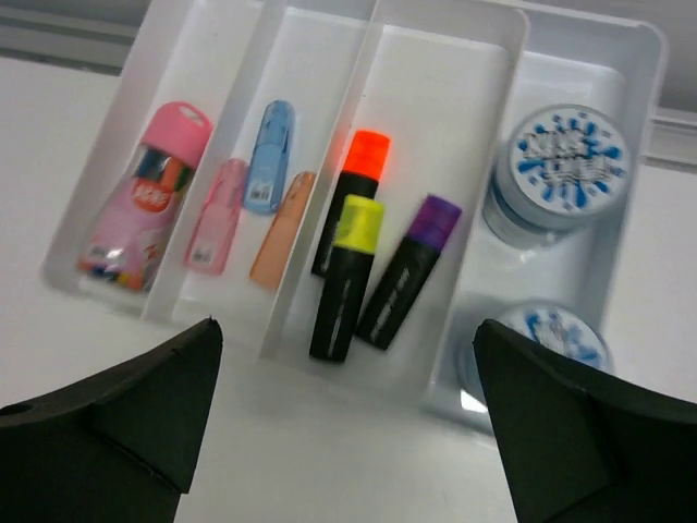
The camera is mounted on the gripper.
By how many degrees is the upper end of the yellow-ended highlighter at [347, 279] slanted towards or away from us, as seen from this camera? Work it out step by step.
Ends: upper [367, 198]; lower [327, 360]
Axis, lower to upper (right, down, forward): x=0.24, y=-0.96, z=0.11
Result: Away by 4°.
